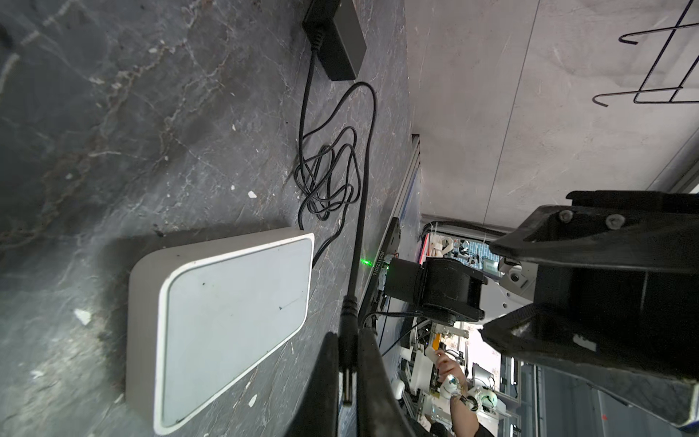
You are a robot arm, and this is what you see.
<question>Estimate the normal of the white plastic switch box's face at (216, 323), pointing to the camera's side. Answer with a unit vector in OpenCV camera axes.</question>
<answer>x=0.90, y=0.16, z=-0.41</answer>
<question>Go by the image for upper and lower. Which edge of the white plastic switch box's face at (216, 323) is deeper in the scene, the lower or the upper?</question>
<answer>Lower.</answer>
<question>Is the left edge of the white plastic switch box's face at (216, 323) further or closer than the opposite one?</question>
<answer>Closer.</answer>
